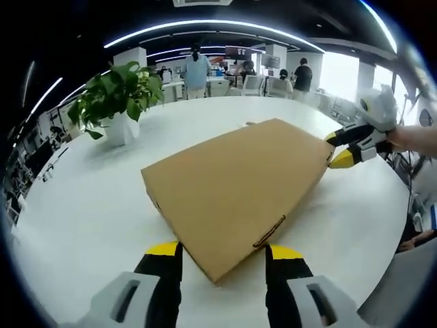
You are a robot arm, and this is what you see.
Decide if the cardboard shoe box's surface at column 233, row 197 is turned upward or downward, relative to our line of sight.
Up
